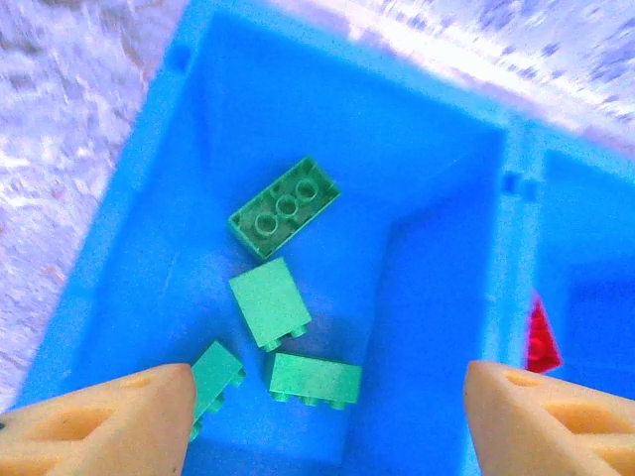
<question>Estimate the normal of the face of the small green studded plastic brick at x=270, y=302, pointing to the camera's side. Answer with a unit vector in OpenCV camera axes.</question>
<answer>[0.25, -0.22, -0.94]</answer>
